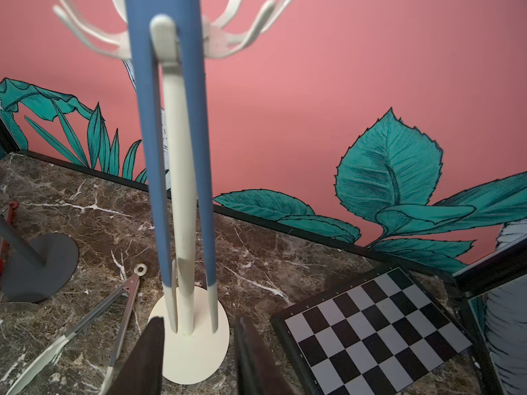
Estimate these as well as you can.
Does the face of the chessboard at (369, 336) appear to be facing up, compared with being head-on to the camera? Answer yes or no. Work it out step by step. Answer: Normal (right, down, forward): [0.21, -0.67, -0.71]
Result: Yes.
